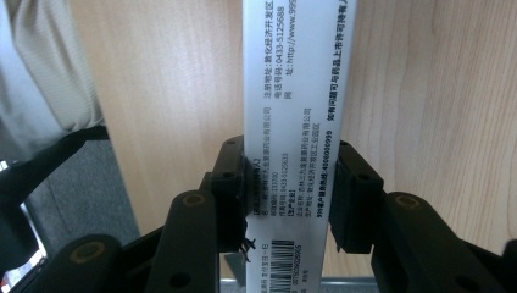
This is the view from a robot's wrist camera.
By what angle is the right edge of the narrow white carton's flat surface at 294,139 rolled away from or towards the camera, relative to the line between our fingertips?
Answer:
2 degrees towards
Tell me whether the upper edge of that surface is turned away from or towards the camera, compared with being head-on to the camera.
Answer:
towards
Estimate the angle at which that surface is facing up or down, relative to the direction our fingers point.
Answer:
3 degrees down
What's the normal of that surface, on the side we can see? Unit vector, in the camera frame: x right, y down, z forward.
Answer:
x=-0.04, y=0.35, z=-0.94
